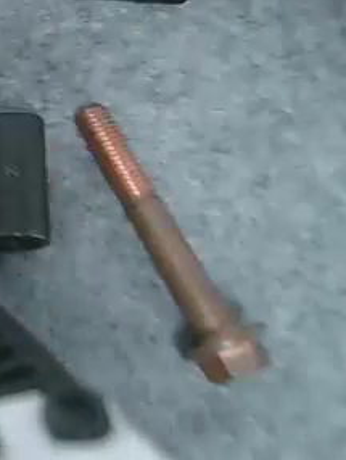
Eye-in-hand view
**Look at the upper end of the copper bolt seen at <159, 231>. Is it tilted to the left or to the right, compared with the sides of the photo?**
Left

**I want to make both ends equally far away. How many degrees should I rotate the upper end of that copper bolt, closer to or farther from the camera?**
Turn it closer to the camera by 7°

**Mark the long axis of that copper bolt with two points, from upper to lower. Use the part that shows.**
<85, 105> and <243, 376>

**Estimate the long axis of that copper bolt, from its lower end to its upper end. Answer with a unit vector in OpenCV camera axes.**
x=-0.46, y=-0.88, z=0.11

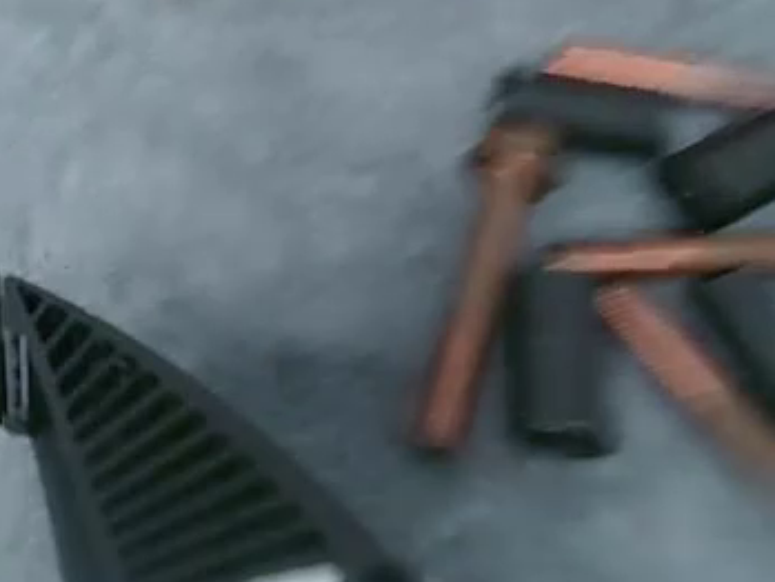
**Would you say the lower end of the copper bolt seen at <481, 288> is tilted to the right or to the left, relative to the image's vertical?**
Left

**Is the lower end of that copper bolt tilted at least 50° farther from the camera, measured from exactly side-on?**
No

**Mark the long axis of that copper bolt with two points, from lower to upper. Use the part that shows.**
<434, 453> and <527, 125>

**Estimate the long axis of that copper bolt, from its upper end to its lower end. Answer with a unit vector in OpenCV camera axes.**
x=-0.29, y=0.86, z=-0.41

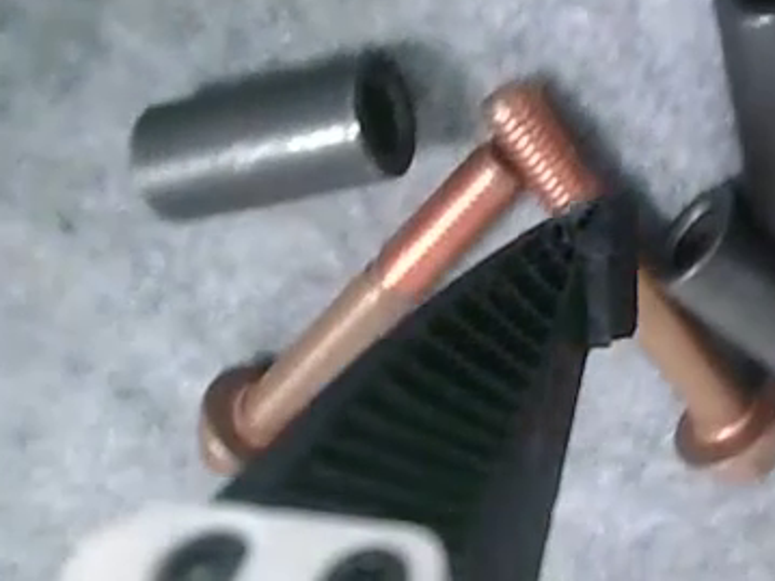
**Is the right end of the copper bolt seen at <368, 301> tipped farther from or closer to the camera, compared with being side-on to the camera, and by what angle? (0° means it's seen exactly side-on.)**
Closer by 41°

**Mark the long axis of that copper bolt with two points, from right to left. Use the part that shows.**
<508, 165> and <205, 460>

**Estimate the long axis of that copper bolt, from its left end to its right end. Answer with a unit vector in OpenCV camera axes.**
x=0.56, y=-0.56, z=-0.62

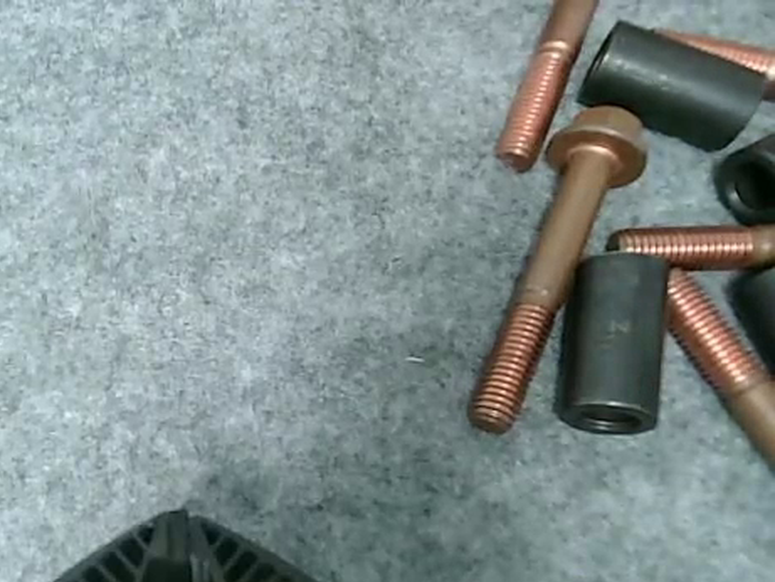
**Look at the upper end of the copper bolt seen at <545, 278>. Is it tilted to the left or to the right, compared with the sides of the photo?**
Right

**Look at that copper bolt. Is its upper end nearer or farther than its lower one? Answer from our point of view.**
Farther

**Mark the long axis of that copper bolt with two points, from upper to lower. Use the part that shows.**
<614, 107> and <483, 430>

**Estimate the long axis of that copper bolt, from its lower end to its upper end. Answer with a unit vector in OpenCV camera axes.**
x=0.37, y=-0.85, z=0.39

